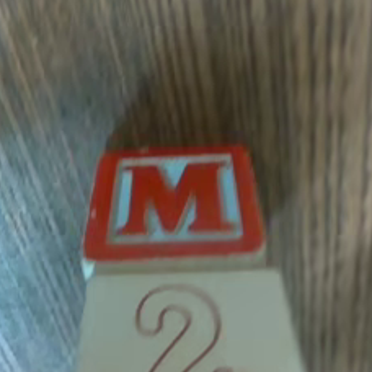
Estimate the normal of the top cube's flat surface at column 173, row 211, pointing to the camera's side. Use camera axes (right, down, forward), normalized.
x=0.01, y=-0.72, z=-0.70
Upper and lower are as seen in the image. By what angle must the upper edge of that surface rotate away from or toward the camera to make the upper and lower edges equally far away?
Turn it 43 degrees toward the camera
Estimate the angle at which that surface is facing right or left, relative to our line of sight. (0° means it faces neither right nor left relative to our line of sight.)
0 degrees
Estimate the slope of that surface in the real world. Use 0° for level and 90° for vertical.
86 degrees
